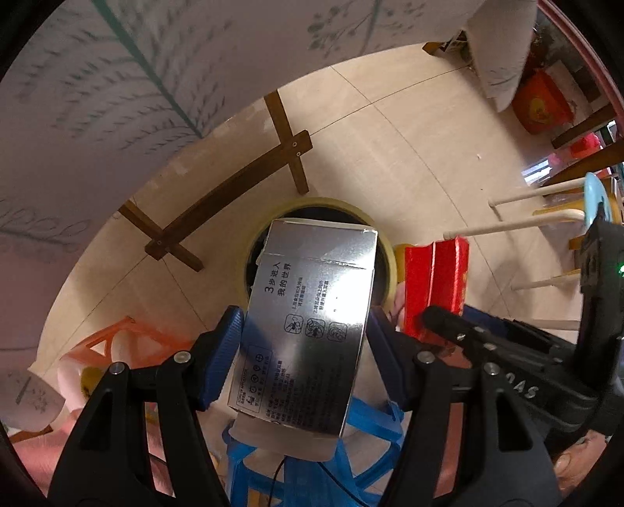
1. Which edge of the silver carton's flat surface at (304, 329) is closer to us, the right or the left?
The right edge
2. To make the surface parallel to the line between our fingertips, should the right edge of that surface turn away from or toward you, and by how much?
Turn it 9 degrees away from me
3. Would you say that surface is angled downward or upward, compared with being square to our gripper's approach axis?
Upward
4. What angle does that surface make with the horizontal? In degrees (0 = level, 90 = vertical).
20 degrees
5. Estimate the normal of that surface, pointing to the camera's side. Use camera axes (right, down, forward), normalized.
[-0.13, -0.35, -0.93]
